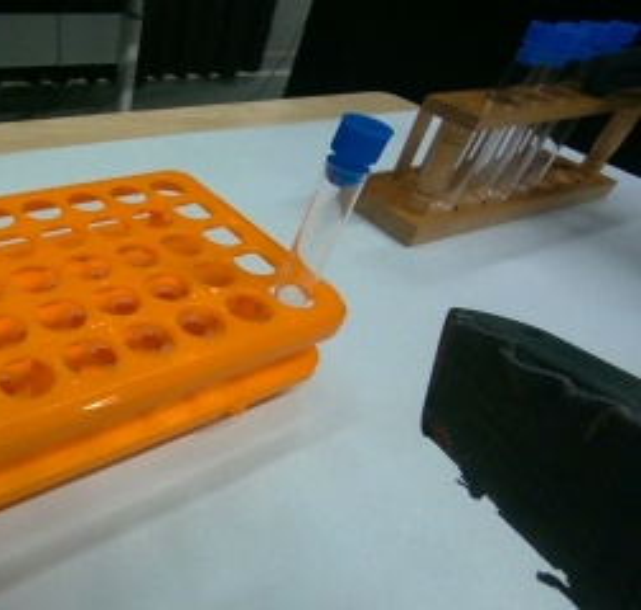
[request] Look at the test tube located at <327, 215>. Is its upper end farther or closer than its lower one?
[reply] closer
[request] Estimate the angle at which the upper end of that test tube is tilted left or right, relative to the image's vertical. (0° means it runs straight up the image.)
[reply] right by 25°
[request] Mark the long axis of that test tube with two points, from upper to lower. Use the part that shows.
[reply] <371, 117> and <286, 303>
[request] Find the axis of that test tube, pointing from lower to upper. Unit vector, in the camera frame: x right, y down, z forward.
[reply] x=0.36, y=-0.74, z=-0.56
